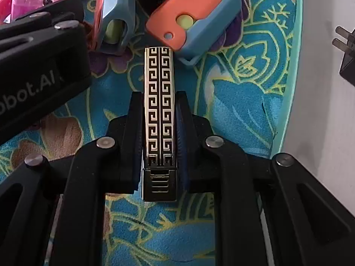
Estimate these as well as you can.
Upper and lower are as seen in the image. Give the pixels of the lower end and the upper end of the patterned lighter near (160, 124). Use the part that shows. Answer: (160, 201) and (159, 46)
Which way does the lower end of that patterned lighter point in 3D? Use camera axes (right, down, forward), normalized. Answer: (0.03, 0.99, -0.10)
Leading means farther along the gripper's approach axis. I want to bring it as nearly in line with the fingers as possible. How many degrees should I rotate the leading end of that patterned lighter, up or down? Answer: turn it down by 46°
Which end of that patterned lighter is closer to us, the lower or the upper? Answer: the lower end
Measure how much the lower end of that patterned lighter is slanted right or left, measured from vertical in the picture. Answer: 0°
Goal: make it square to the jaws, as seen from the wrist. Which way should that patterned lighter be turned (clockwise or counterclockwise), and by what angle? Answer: 0°
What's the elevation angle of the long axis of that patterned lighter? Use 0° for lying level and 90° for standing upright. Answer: 1°
